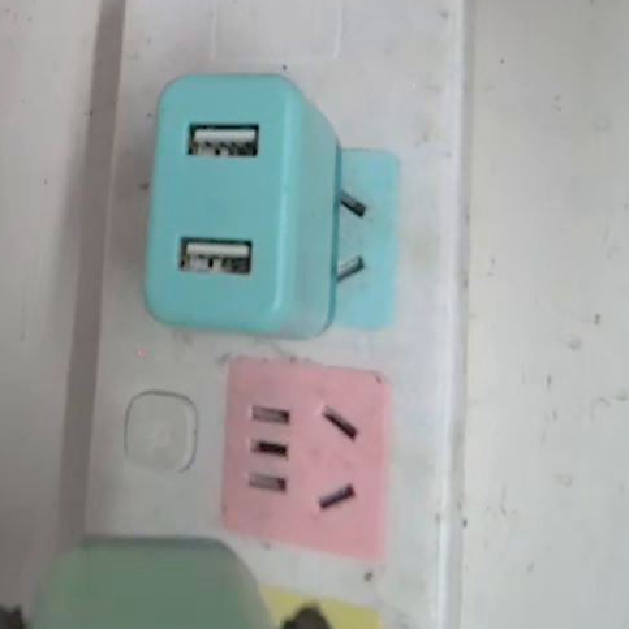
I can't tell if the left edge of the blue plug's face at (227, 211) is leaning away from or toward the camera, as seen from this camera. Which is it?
Away.
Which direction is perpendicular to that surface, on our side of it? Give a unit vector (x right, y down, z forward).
x=-0.20, y=-0.02, z=-0.98
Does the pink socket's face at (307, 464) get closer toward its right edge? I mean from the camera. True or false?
True.
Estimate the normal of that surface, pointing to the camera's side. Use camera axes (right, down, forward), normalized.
x=-0.22, y=0.02, z=-0.98
